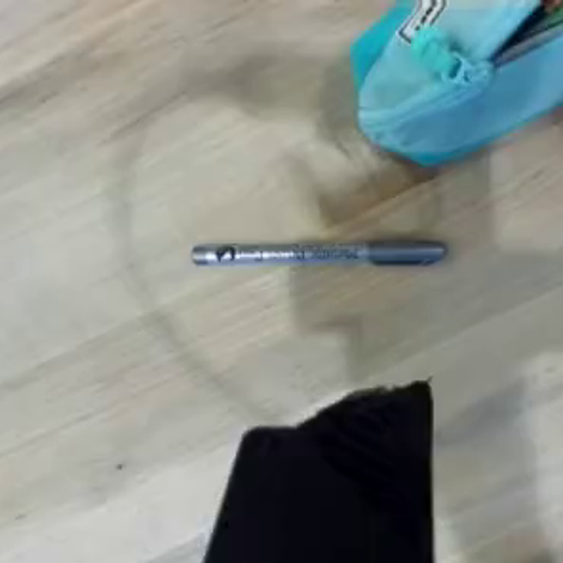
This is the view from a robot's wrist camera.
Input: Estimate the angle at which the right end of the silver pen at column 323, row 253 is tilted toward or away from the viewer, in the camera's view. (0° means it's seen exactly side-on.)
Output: Toward by 6°.
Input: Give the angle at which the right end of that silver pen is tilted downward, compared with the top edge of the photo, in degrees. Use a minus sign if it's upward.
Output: -1
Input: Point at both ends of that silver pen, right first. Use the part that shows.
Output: column 446, row 252 and column 192, row 255
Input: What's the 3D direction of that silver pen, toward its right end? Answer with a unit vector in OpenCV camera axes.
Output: (0.99, -0.03, -0.15)
